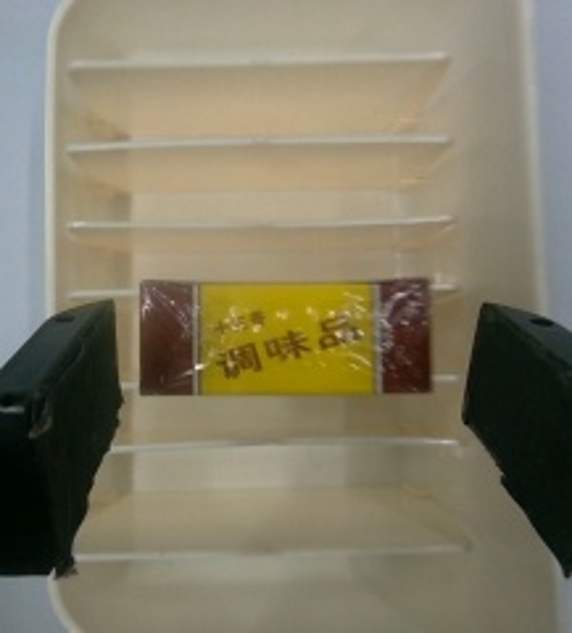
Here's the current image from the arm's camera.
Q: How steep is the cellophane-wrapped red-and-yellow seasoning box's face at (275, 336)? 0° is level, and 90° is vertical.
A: 2°
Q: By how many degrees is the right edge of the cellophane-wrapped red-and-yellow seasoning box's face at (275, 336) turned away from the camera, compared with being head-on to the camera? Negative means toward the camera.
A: 3
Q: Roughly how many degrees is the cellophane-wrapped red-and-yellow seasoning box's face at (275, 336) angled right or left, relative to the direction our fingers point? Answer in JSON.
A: {"direction": "left", "degrees": 2}
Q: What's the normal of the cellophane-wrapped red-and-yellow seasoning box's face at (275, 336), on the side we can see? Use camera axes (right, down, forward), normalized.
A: [0.07, -0.02, -1.00]
